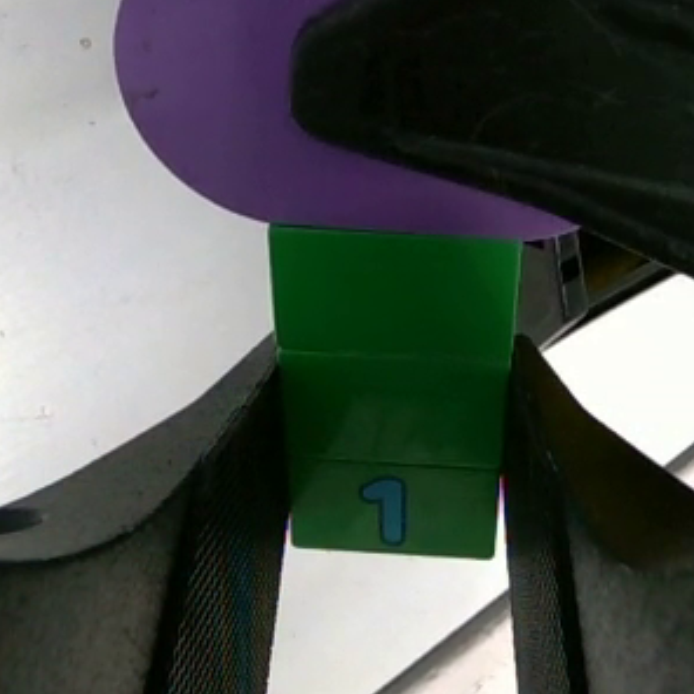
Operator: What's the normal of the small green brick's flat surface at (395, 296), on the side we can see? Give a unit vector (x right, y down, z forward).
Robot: x=-0.11, y=0.61, z=-0.79
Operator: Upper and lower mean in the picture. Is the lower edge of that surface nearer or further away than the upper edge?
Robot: Further away
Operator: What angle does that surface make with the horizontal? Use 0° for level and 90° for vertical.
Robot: 38°
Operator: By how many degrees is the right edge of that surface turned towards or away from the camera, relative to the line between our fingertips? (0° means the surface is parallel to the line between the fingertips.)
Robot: Towards by 1°
